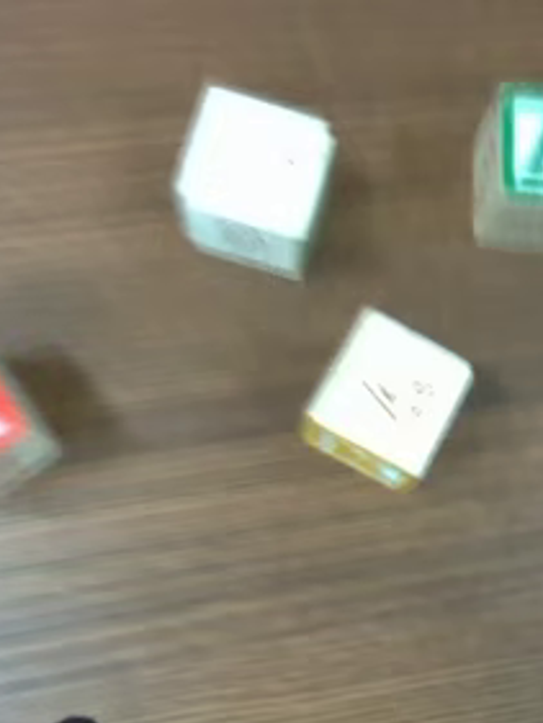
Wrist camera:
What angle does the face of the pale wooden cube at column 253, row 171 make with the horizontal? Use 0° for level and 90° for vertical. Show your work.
Normal (right, down, forward): (-0.01, -0.23, -0.97)
Up: (-0.01, -0.28, -0.96)
Result: 3 degrees

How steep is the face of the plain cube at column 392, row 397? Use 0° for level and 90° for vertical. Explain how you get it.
Normal (right, down, forward): (0.01, -0.25, -0.97)
Up: (-0.01, -0.28, -0.96)
Result: 2 degrees

